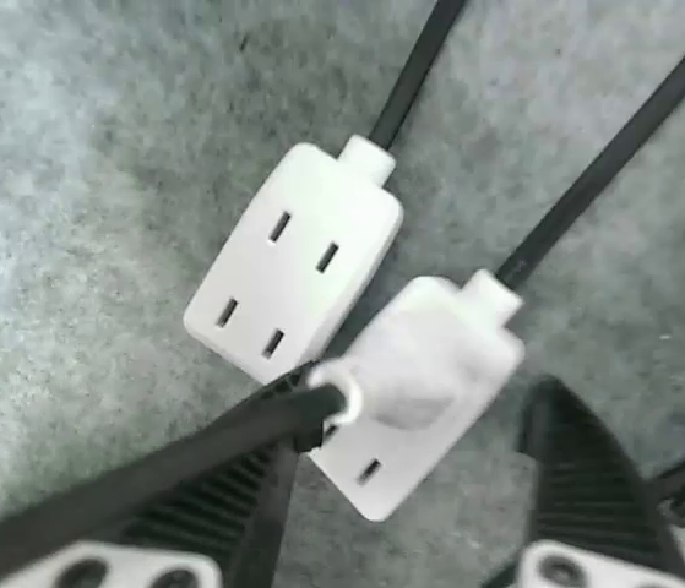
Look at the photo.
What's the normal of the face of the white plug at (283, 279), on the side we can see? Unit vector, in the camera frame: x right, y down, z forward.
x=-0.30, y=0.08, z=-0.95

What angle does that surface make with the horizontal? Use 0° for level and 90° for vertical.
5 deg

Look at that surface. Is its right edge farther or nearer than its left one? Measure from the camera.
nearer

